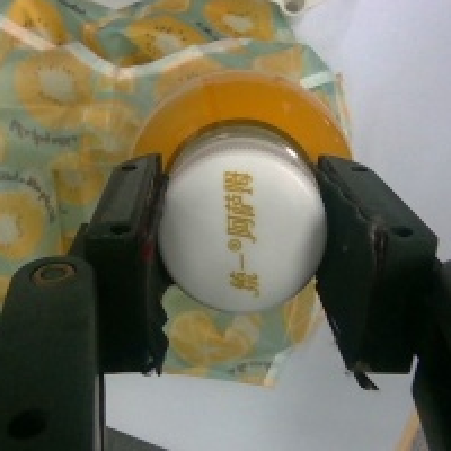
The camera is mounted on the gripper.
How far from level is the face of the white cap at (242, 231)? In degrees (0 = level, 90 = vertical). 4 degrees
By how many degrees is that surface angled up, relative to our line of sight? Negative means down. -18
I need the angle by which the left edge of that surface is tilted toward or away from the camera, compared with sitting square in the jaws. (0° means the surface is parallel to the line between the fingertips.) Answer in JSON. {"direction": "away", "degrees": 4}
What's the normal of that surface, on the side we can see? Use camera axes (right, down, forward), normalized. x=-0.01, y=0.30, z=-0.95
